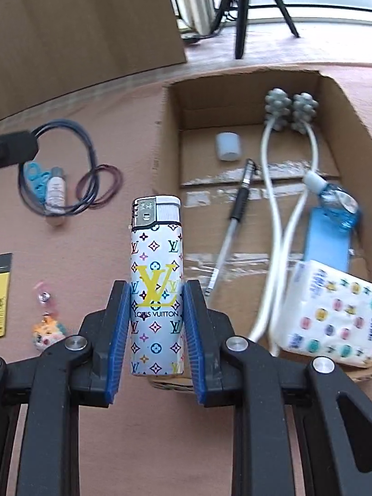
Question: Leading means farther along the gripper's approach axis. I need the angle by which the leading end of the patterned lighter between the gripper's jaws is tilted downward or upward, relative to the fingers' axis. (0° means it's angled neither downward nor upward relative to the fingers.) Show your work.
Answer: Ends: upper x=153, y=196; lower x=159, y=375
Axis, lower to upper (right, down, forward): (-0.07, -0.97, 0.25)
Fingers: (-0.10, -0.37, 0.93)
Result: 54° upward

